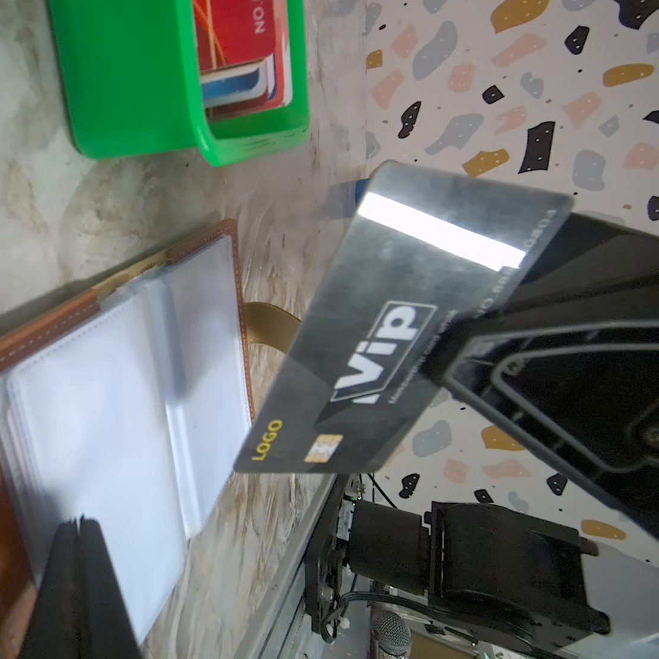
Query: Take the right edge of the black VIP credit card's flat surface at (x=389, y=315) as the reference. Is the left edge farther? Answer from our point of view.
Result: No
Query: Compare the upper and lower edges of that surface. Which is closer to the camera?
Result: Upper
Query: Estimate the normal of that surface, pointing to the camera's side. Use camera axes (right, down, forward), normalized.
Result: [0.51, 0.54, -0.67]
